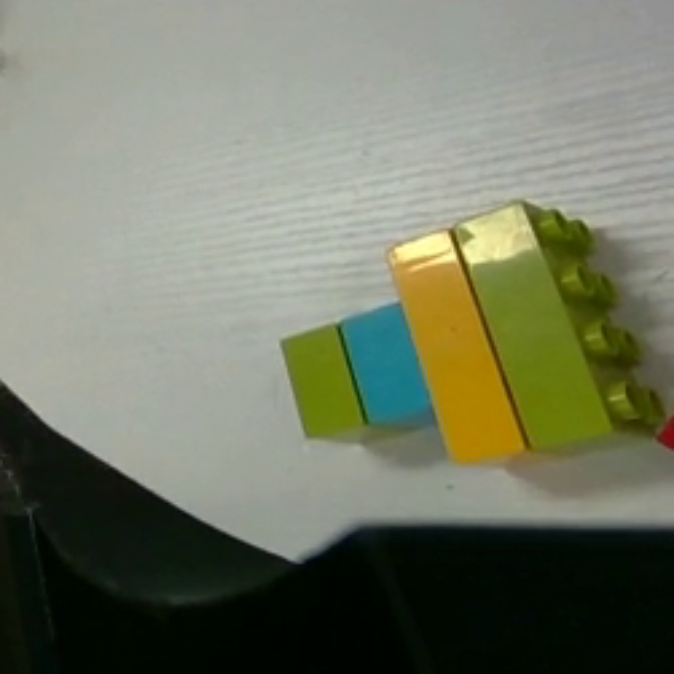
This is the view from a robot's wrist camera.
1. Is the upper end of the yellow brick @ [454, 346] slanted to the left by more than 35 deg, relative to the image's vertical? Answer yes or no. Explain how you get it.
Ends: upper [419, 237]; lower [490, 459]
Result: No.
